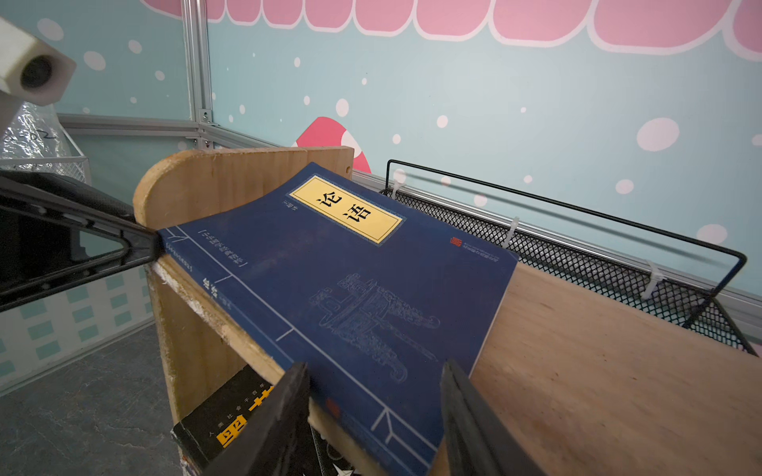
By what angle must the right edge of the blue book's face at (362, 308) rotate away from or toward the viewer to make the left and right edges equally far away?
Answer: turn it 5° toward the viewer
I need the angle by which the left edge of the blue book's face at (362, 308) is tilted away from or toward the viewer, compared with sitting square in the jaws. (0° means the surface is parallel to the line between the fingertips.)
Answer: 5° toward
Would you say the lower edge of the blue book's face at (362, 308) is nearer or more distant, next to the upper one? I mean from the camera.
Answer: nearer
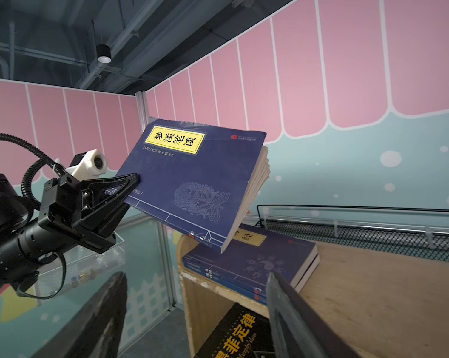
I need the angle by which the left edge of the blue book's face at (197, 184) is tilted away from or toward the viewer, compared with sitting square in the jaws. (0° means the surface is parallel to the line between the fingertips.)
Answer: 21° away
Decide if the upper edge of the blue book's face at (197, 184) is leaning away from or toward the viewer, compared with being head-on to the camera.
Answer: away
